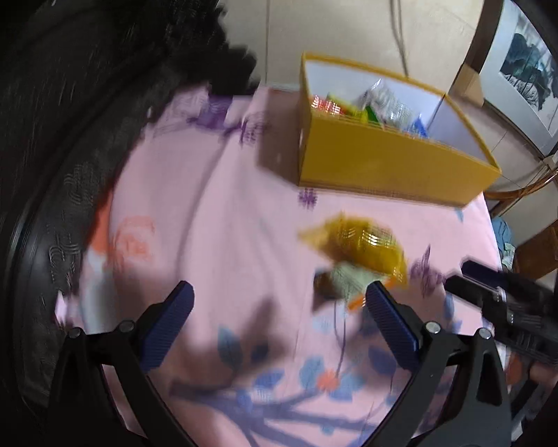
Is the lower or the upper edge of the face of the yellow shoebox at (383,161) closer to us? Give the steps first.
Normal (right, down, forward): (-0.07, 0.89, -0.45)
Result: the upper edge
